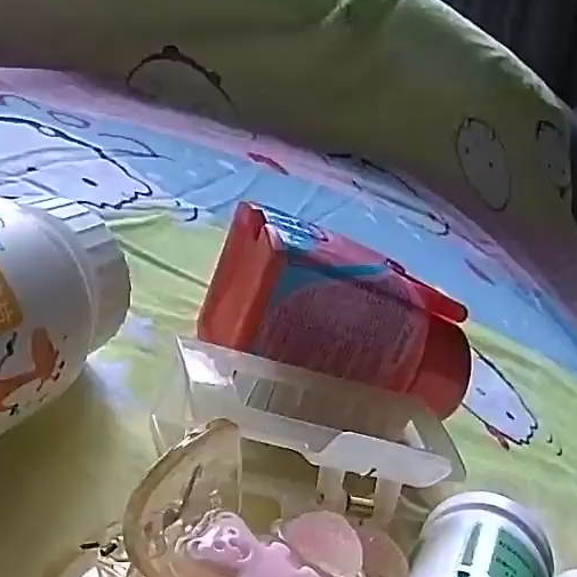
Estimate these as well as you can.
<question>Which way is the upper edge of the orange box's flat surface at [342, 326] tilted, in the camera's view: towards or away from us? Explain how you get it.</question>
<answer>Normal (right, down, forward): (0.37, 0.18, -0.91)
Result: Towards.</answer>
